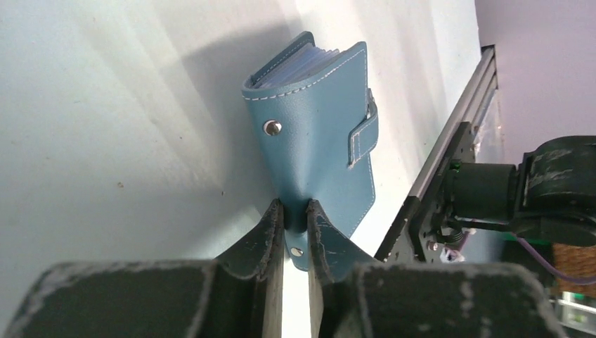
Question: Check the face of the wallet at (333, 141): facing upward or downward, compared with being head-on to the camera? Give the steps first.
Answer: Normal (right, down, forward): (0.78, 0.27, -0.57)
Result: downward

